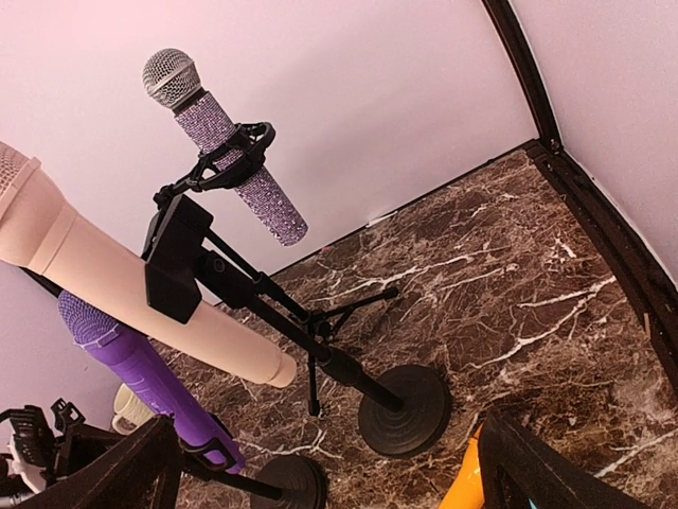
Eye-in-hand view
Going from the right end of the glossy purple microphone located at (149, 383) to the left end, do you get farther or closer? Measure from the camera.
Closer.
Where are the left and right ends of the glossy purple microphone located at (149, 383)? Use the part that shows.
(62, 291) and (246, 462)
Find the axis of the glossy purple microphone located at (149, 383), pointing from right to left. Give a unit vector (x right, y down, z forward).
x=-0.28, y=-0.75, z=-0.59
